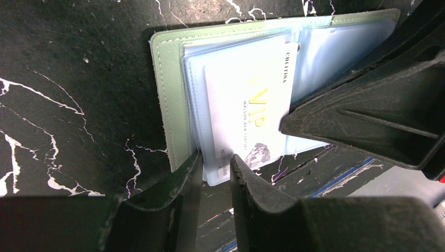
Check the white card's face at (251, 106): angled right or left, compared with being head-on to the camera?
right
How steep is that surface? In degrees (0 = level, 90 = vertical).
5°
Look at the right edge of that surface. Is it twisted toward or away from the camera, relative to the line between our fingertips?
away
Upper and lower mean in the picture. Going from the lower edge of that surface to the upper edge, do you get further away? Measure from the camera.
no
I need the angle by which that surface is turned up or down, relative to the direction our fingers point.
up by 18°
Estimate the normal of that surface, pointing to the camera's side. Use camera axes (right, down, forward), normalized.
(0.34, 0.50, -0.80)
